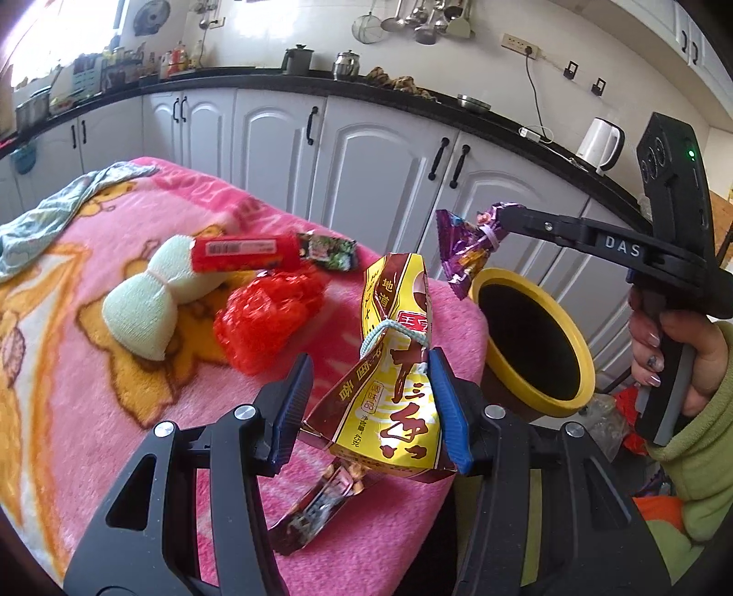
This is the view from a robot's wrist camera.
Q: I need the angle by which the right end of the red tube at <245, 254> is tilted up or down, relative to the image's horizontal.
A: 2° up
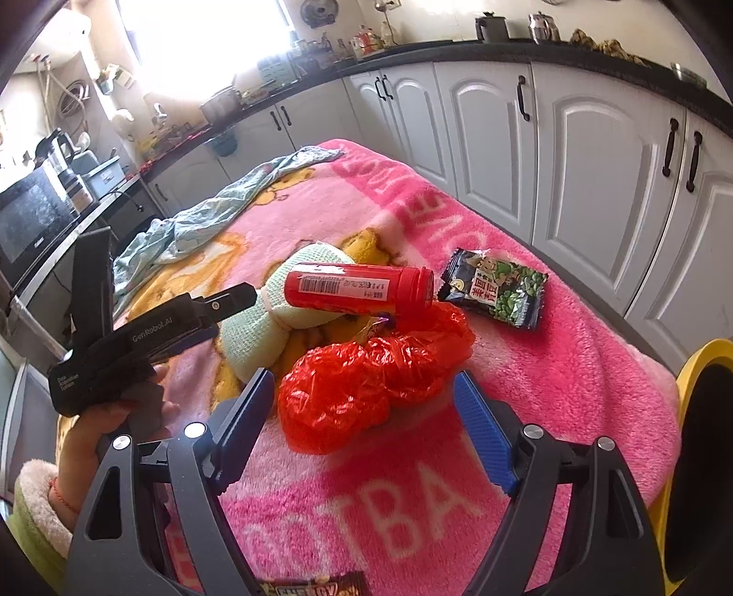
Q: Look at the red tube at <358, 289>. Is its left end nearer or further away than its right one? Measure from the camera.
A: Further away
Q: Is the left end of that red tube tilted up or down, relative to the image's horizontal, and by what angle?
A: 2° up
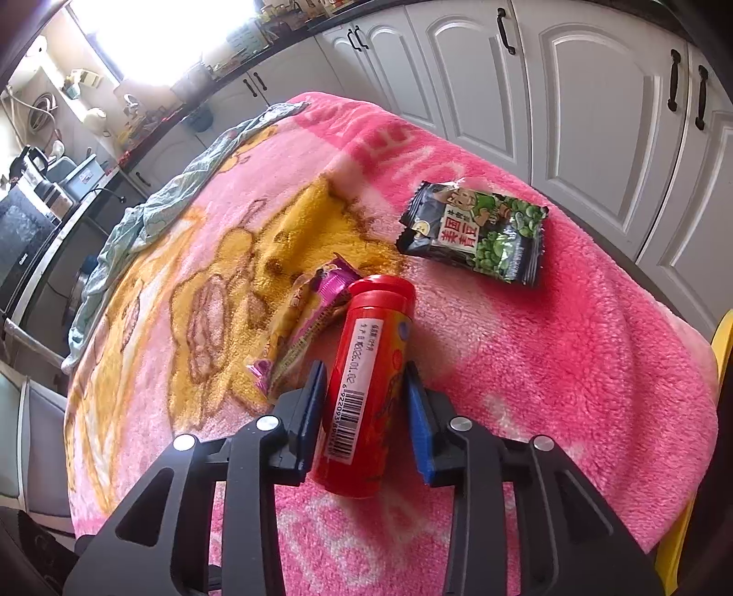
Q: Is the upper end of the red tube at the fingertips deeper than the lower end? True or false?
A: True
